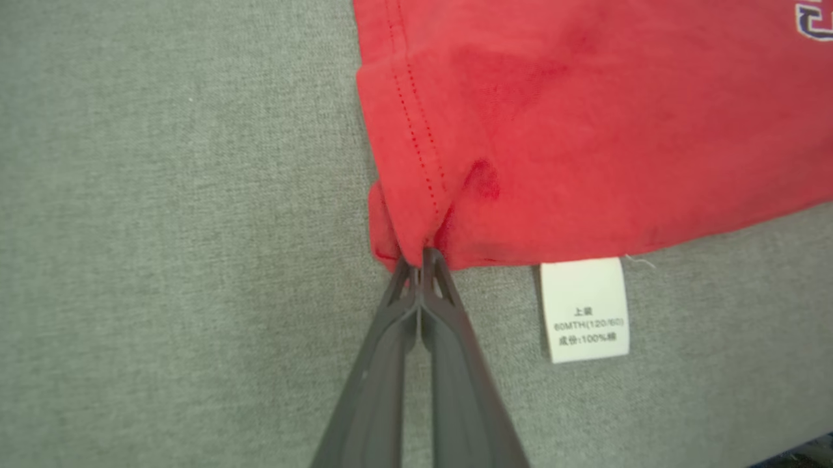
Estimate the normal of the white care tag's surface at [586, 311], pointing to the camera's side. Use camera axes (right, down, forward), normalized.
[0.05, -0.12, -0.99]
